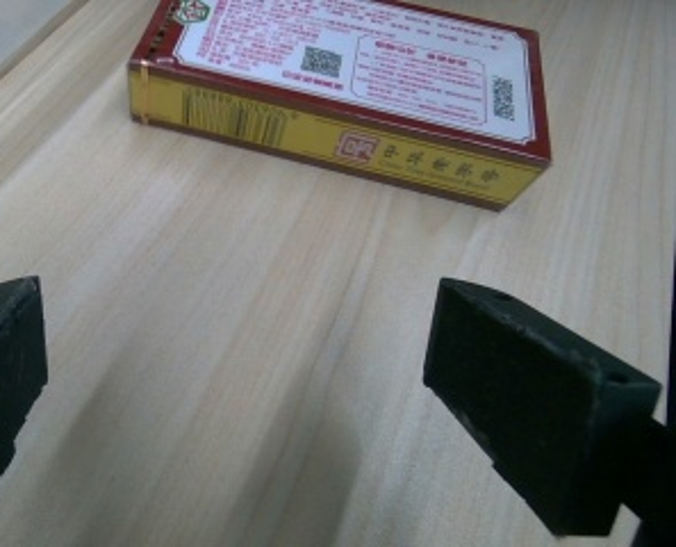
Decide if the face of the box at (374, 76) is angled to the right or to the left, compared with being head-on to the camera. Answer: Right.
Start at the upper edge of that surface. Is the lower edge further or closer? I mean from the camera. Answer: Closer.
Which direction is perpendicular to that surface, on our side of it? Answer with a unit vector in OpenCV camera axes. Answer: x=0.30, y=-0.44, z=-0.84
